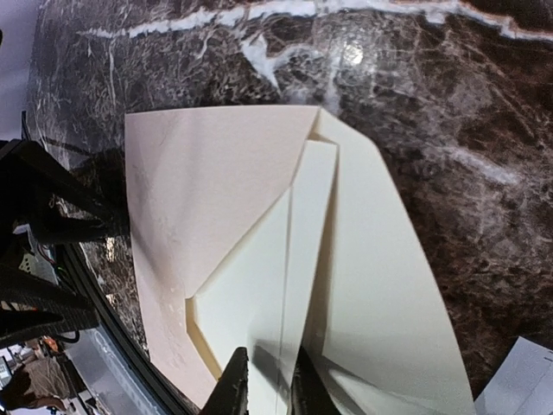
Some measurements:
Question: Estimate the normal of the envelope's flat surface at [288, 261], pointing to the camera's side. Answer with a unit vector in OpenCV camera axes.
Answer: x=-0.58, y=0.17, z=-0.80

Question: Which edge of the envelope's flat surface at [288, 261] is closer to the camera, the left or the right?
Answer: right

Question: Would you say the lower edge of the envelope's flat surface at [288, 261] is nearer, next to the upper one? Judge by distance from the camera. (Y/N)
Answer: N

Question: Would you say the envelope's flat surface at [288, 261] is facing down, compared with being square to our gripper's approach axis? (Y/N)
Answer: N

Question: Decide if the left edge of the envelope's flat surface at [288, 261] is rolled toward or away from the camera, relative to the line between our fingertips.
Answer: away

